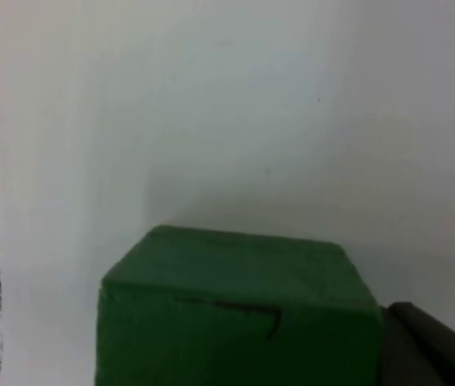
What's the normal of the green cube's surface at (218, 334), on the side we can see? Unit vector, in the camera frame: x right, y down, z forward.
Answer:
[-0.16, 0.13, -0.98]
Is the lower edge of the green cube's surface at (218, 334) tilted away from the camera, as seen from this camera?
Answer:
Yes.
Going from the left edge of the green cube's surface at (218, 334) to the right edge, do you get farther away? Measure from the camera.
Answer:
No.
